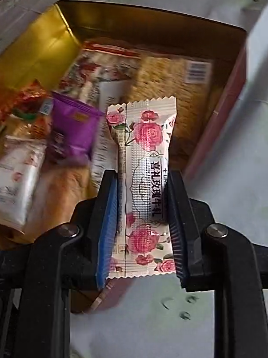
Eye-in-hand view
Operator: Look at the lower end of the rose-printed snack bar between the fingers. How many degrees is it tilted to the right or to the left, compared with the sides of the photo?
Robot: 0 degrees
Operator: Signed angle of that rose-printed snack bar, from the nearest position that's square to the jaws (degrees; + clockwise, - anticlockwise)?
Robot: 0
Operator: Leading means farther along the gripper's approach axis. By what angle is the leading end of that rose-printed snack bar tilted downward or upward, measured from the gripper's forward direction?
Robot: Up by 57 degrees
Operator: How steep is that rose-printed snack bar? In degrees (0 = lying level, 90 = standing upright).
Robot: 17 degrees
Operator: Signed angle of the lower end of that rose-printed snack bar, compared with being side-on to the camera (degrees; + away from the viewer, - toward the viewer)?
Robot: -1
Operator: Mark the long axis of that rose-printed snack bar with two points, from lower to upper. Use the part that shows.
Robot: x=143, y=278 and x=142, y=96
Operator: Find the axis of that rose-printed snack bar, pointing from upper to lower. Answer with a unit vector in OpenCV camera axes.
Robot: x=0.00, y=1.00, z=-0.05
